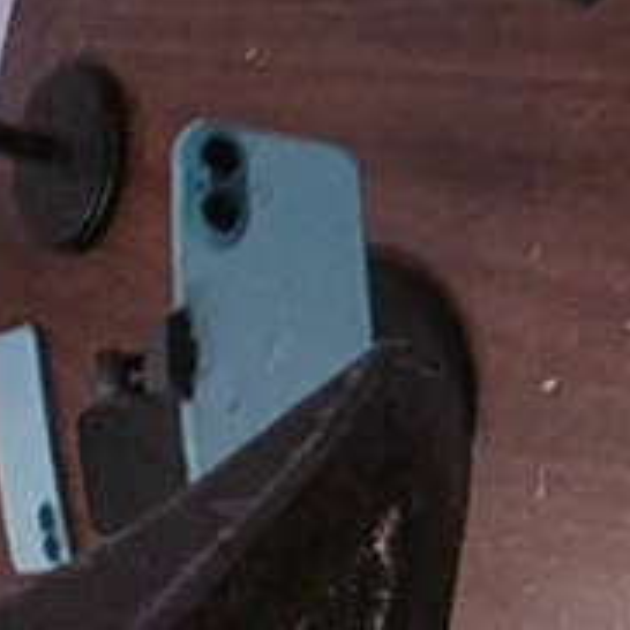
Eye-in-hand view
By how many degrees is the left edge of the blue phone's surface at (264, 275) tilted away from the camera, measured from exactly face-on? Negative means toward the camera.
-33
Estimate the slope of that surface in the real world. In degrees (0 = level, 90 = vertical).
80 deg
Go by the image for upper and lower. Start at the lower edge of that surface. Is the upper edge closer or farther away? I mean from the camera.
farther away
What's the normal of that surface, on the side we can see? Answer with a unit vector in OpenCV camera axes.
x=0.56, y=-0.15, z=-0.81
